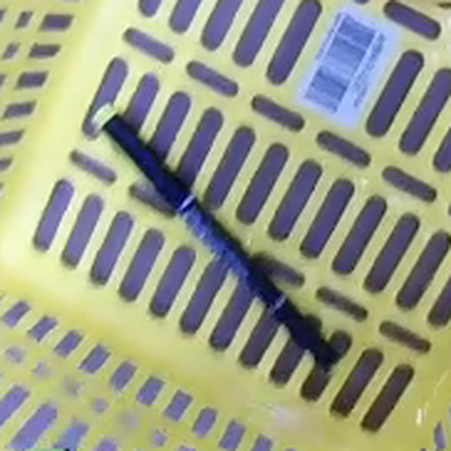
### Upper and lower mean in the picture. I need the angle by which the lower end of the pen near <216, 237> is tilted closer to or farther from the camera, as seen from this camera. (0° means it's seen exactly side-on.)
Farther by 1 deg

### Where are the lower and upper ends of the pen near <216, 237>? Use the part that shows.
<333, 362> and <100, 110>

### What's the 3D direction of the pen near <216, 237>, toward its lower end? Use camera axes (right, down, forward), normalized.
(0.68, 0.73, 0.01)

